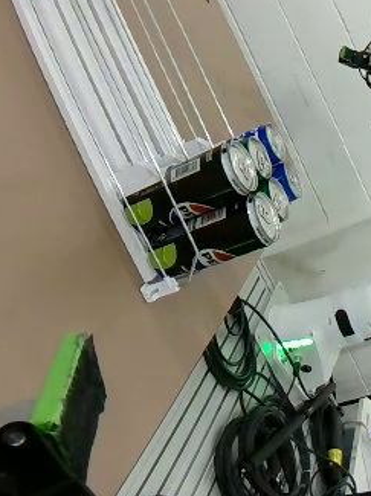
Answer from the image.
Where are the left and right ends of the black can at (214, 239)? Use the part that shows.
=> (151, 264) and (277, 213)
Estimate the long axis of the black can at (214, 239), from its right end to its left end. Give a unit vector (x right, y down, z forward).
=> x=-0.81, y=0.32, z=0.48
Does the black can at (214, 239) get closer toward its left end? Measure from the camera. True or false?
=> false
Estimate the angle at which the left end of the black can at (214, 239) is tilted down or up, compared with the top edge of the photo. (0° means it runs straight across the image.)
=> down by 22 deg
